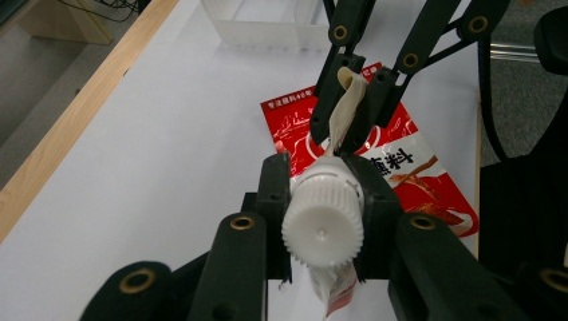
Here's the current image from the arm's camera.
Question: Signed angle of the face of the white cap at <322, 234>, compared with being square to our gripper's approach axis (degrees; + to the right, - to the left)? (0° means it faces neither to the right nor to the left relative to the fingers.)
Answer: -5

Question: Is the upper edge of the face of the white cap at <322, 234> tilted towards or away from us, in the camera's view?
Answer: towards us

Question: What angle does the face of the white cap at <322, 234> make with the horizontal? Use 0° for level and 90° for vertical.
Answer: 37 degrees

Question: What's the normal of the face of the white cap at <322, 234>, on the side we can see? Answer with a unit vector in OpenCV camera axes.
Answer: x=-0.08, y=0.16, z=-0.98

